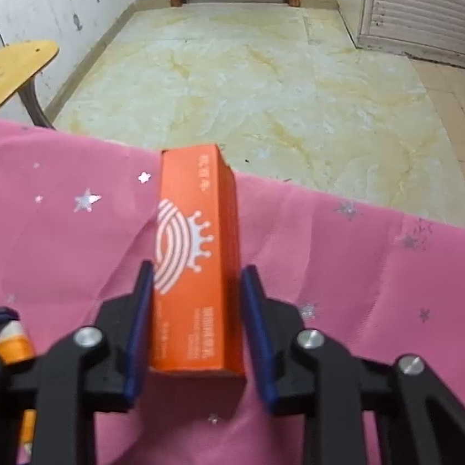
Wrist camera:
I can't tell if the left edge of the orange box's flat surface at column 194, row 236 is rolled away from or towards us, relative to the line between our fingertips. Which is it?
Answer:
Away.
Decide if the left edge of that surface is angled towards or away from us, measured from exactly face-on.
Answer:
Away.
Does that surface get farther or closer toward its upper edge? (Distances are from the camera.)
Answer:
Farther.
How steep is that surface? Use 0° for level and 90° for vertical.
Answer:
7°.
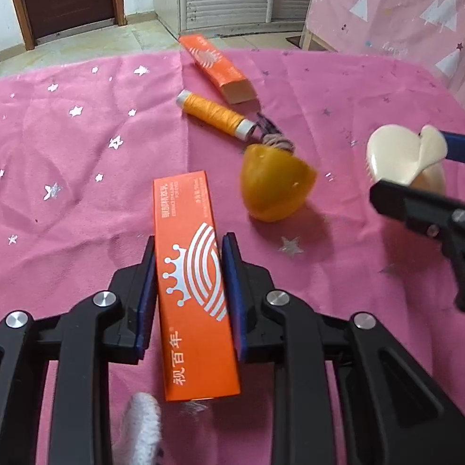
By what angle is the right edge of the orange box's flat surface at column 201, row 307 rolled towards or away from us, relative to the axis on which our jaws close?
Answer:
7° towards.
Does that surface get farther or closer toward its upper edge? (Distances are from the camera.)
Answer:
Farther.
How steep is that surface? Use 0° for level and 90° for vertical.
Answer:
7°.
